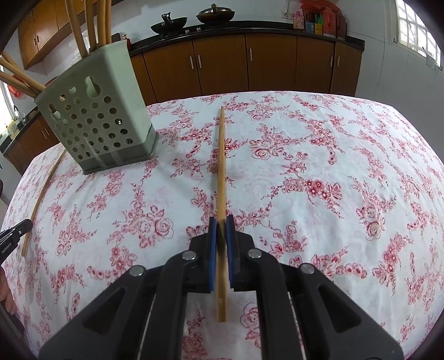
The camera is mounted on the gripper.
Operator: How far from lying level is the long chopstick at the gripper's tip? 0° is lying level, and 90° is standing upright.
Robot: 1 deg
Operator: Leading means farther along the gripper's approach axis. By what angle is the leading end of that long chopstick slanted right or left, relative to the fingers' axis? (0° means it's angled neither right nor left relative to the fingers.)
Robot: 0 deg
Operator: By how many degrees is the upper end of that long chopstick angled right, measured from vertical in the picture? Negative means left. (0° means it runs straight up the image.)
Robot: 0
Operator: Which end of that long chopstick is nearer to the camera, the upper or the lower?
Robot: Lower
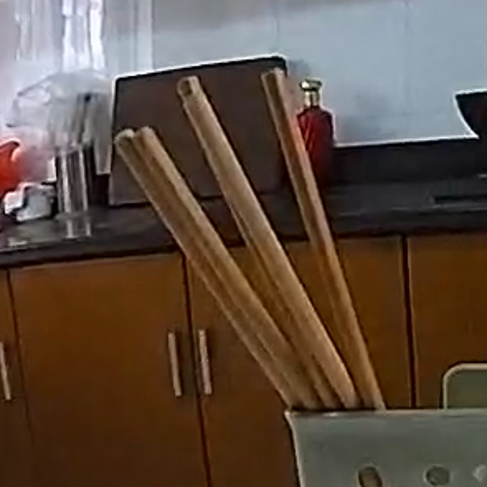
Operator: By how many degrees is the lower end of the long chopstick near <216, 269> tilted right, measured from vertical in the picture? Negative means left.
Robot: 32
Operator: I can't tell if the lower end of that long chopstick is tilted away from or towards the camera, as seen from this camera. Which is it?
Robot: Away
